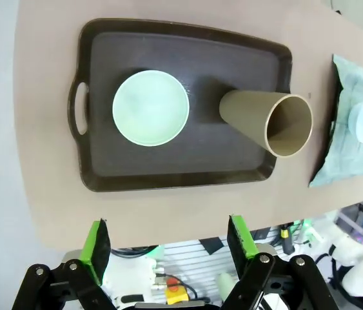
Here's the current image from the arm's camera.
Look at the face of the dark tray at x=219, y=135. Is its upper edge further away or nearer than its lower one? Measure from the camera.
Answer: nearer
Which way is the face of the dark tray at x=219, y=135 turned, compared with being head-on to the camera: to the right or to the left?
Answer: right
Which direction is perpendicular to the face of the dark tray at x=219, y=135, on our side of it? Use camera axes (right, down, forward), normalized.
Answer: (0.27, 0.34, -0.90)
